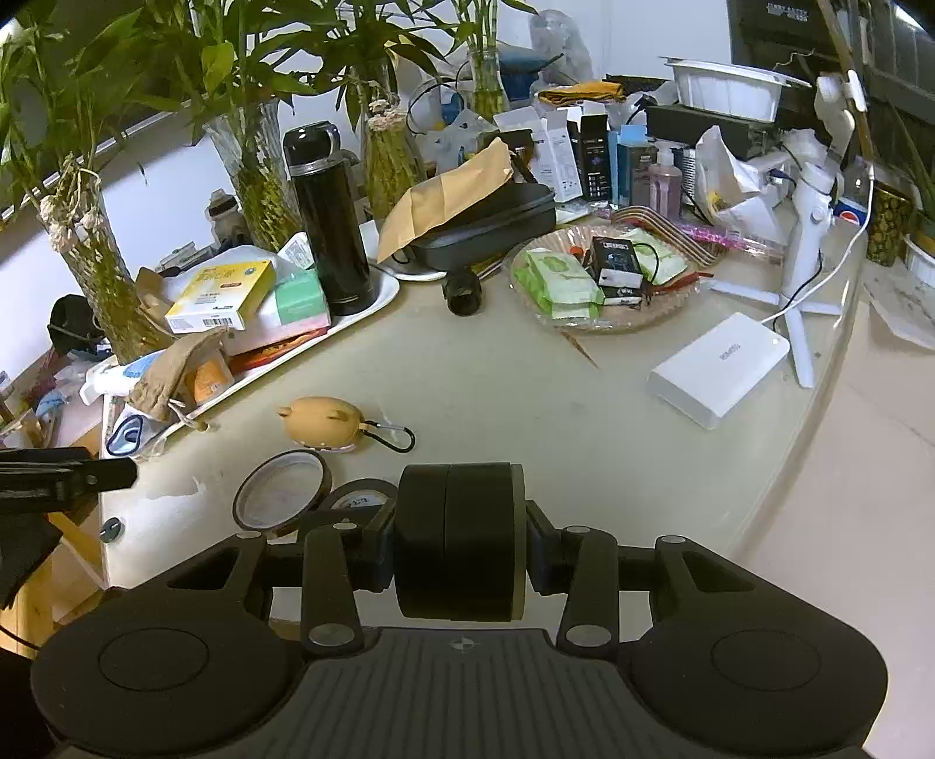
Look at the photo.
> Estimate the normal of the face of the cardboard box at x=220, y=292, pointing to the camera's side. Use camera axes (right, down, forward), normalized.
[-0.02, -0.67, -0.74]
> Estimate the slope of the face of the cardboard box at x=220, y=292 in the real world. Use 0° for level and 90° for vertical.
9 degrees
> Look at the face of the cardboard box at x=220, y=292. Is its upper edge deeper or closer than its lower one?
Deeper
